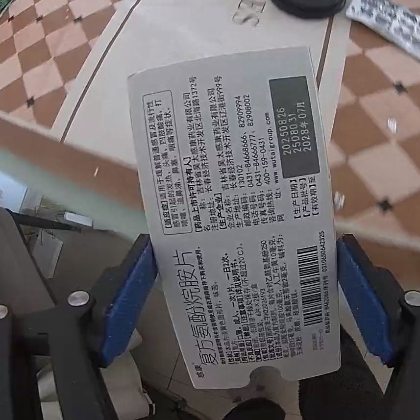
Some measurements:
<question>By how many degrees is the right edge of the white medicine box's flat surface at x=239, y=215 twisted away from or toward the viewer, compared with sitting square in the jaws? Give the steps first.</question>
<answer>Normal (right, down, forward): x=-0.10, y=0.23, z=-0.97
Line between the fingertips: x=0.99, y=0.01, z=-0.10
Result: 0 deg</answer>
